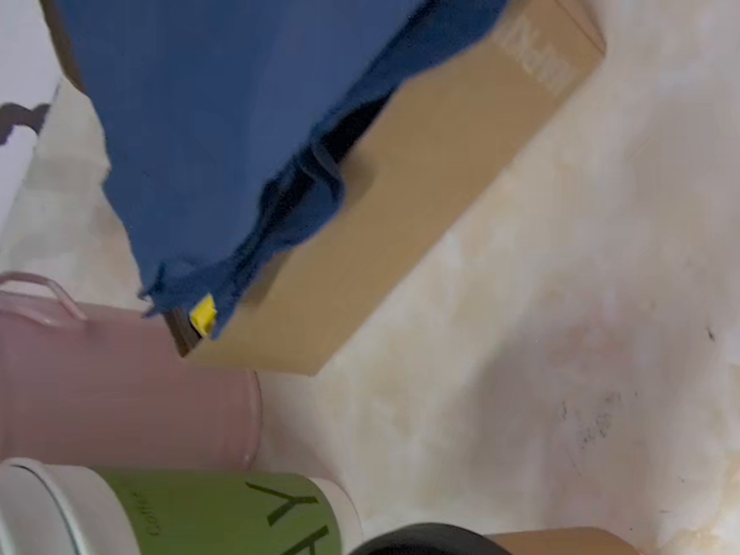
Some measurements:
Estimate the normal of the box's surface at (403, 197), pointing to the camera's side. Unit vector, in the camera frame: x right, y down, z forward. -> (0.34, 0.77, -0.53)
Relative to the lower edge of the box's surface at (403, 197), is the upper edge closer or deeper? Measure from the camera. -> Closer.
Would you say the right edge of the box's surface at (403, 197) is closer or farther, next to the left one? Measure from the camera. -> Farther.
